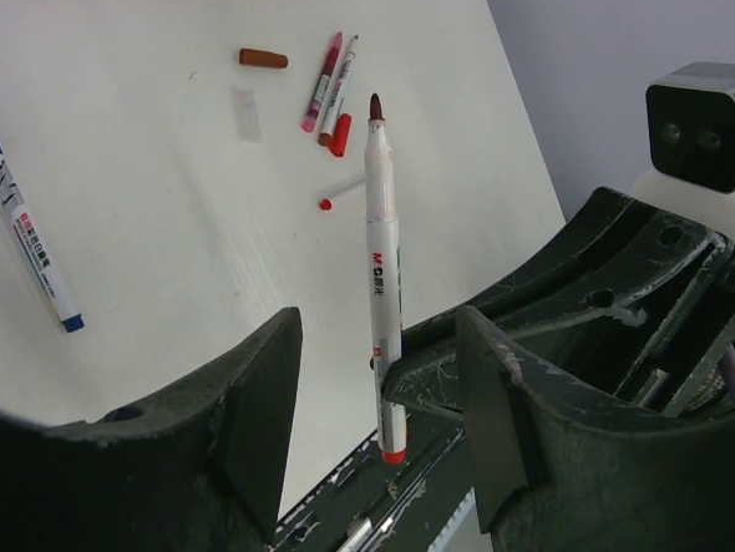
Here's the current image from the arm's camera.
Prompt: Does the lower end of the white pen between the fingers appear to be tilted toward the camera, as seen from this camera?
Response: no

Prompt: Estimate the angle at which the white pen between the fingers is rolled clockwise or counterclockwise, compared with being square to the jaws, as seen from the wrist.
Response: 2° counterclockwise

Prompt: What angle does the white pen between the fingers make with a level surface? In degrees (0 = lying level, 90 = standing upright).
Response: 25°

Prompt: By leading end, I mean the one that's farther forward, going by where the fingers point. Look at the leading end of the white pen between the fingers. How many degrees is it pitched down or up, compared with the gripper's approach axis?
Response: 63° up

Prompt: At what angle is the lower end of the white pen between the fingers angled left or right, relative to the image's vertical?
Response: 2° right

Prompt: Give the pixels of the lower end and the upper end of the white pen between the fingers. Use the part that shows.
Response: (392, 464) and (377, 93)

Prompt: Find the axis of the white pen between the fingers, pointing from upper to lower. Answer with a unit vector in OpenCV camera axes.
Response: (0.05, 0.90, 0.44)

